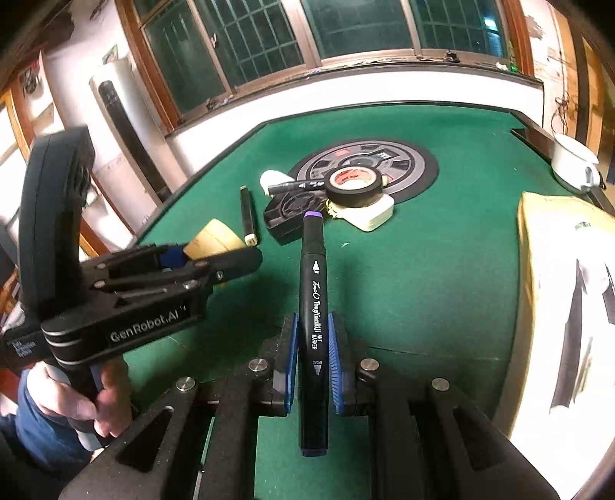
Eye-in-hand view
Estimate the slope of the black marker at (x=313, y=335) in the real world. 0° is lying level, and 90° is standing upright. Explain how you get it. Ends: upper (x=312, y=211); lower (x=314, y=456)
Axis, lower to upper (right, down, forward): (0.00, -0.82, 0.57)
Up: (-0.28, -0.68, -0.68)
Result: 10°
